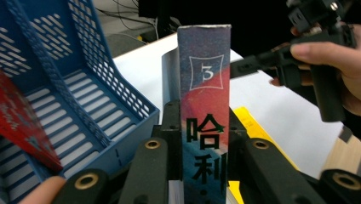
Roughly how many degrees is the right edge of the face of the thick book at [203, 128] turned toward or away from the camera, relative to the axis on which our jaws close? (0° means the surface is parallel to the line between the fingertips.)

0 deg.

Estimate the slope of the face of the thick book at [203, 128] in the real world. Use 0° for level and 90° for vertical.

50 deg.

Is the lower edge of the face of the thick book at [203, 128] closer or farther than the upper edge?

Farther.

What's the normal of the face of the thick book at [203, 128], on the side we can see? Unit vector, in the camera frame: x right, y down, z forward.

[0.00, 0.18, -0.98]

